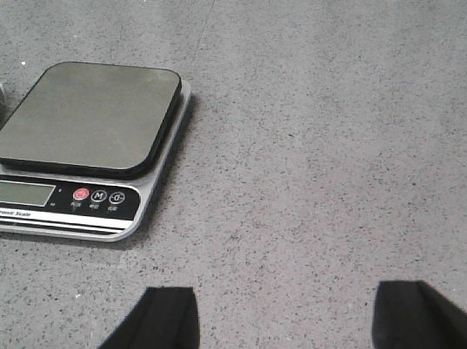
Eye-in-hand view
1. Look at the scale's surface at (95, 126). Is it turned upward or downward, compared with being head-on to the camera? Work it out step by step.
Normal (right, down, forward): x=-0.05, y=-0.68, z=-0.73
Result: Up.
